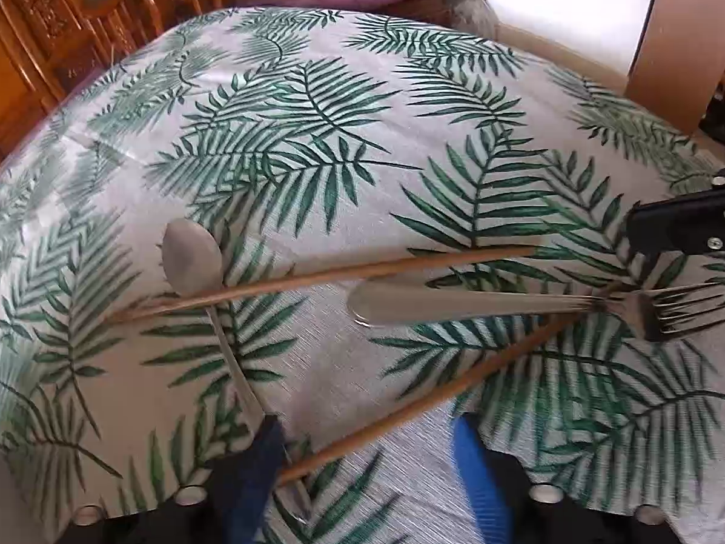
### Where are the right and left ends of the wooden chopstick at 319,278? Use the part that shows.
534,249 and 108,320

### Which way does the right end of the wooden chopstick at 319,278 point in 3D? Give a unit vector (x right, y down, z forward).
[0.99, -0.15, -0.01]

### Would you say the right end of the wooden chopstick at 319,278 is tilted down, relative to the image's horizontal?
No.

